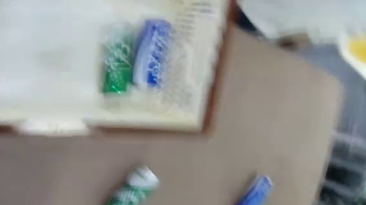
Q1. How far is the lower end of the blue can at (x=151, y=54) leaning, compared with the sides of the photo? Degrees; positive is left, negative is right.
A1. 9

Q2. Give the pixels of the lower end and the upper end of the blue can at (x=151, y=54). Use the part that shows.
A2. (x=146, y=90) and (x=157, y=18)

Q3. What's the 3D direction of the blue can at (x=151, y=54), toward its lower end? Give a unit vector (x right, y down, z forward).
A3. x=-0.12, y=0.99, z=-0.02

